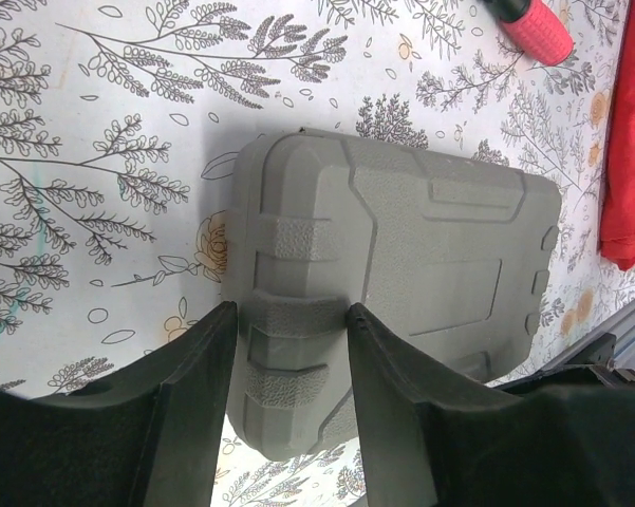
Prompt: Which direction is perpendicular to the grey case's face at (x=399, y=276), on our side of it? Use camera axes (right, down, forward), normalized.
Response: (0.62, 0.21, -0.76)

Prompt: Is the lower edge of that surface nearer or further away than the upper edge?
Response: Further away.

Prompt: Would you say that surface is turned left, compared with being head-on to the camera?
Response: No.

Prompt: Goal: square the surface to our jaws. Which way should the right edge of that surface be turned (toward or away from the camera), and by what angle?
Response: Turn it toward the camera by 35°.

